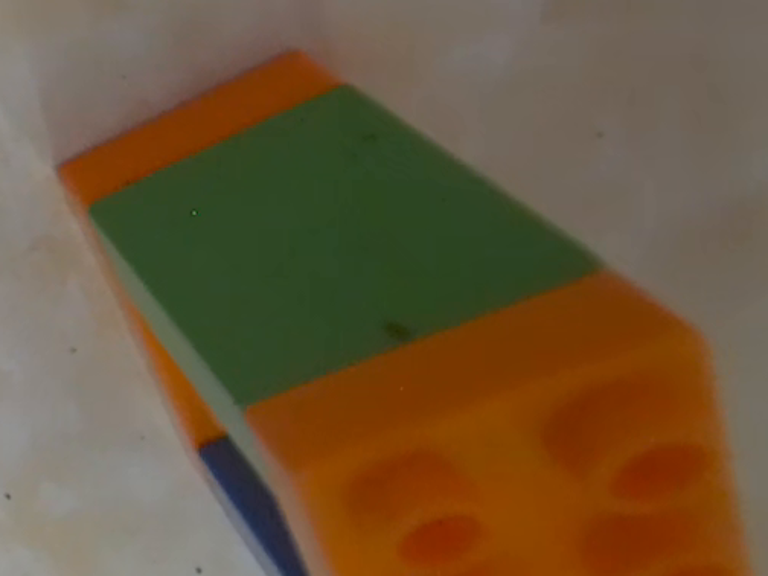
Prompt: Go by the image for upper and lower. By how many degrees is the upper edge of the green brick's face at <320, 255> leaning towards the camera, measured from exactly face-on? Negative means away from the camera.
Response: -46

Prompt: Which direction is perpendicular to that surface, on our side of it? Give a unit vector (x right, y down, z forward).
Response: (-0.18, -0.69, -0.70)

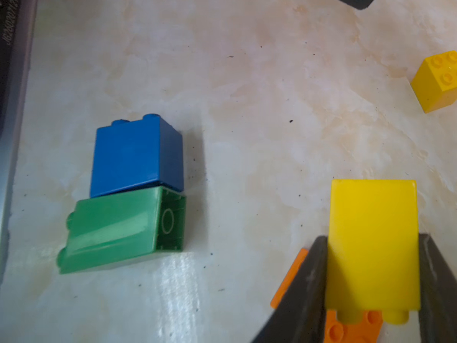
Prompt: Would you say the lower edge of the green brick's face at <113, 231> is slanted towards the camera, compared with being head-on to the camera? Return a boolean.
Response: true

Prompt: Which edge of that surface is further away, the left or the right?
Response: left

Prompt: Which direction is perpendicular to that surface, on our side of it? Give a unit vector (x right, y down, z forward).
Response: (-0.24, -0.25, -0.94)

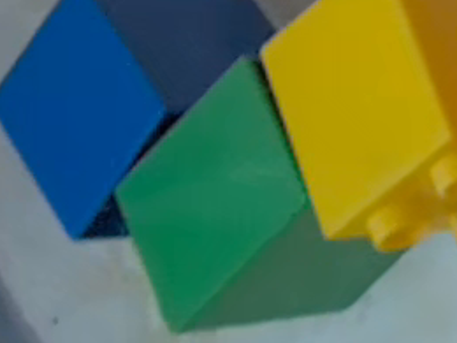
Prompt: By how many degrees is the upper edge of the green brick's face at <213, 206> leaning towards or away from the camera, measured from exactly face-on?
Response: towards by 2°

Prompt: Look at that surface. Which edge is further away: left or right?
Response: left

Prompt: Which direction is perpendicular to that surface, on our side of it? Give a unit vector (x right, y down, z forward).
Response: (-0.81, 0.00, -0.58)

